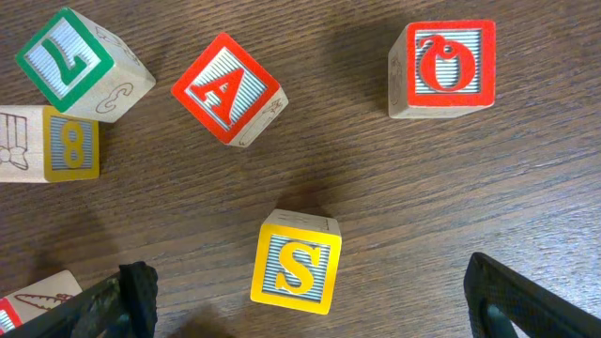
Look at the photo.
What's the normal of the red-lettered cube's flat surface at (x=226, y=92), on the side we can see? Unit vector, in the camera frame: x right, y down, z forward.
(-0.05, 0.01, -1.00)
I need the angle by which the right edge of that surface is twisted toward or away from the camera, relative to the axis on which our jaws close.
3° toward the camera
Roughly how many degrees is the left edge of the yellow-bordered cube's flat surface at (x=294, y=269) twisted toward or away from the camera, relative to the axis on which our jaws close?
4° away from the camera
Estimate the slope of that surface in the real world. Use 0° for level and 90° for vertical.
1°
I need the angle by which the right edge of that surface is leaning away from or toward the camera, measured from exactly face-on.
5° toward the camera
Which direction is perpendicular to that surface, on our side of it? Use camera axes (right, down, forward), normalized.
(-0.07, 0.04, -1.00)
